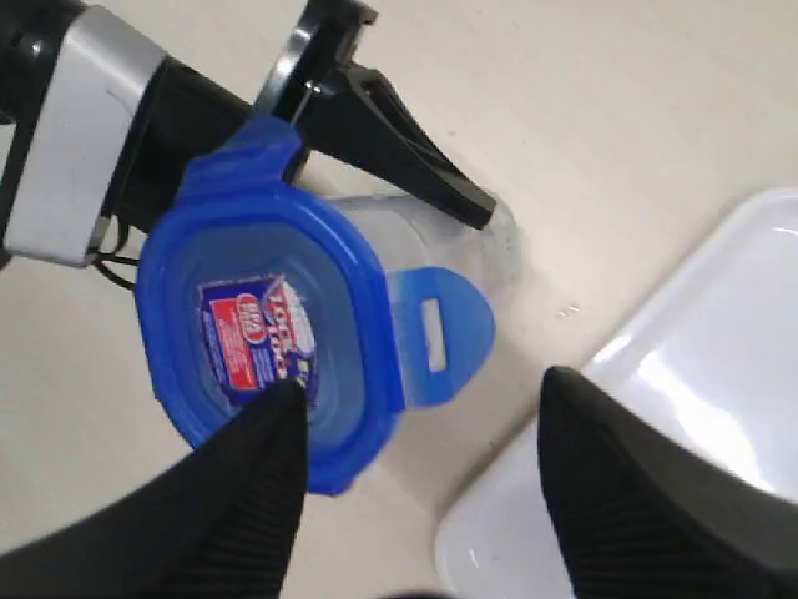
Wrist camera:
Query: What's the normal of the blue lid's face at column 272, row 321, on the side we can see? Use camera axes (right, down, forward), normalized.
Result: x=-0.36, y=0.13, z=-0.92
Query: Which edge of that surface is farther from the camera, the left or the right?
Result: the left edge
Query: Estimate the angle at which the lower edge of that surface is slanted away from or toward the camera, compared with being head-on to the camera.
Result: away from the camera by 11°
